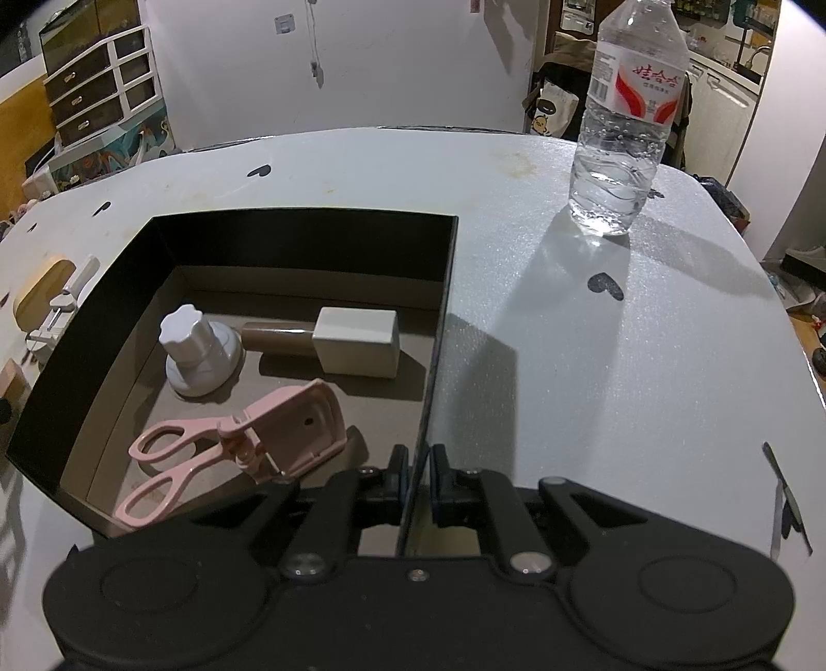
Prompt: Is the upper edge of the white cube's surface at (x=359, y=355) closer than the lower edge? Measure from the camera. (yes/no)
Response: Yes.

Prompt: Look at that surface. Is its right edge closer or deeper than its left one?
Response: Closer.

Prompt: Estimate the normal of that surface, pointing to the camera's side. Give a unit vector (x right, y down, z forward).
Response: [-0.10, 0.73, -0.67]

